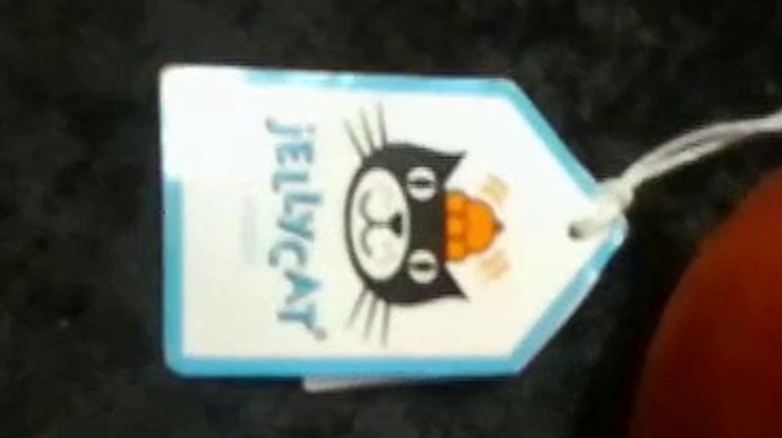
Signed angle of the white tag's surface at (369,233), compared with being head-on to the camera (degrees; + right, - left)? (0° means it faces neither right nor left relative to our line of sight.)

25

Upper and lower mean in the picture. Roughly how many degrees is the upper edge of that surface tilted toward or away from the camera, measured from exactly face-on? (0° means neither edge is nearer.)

away from the camera by 6 deg

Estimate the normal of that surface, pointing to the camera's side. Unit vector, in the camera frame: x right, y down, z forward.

(0.44, -0.09, -0.89)

